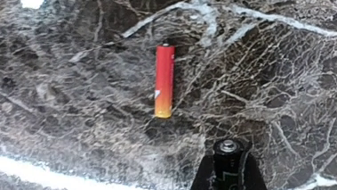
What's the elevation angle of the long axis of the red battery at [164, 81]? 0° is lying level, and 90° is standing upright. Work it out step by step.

Ends: upper [166, 44]; lower [162, 118]
Axis, lower to upper (right, down, forward): (0.05, -0.95, -0.31)
Up: (-0.10, 0.28, -0.95)
Result: 1 deg

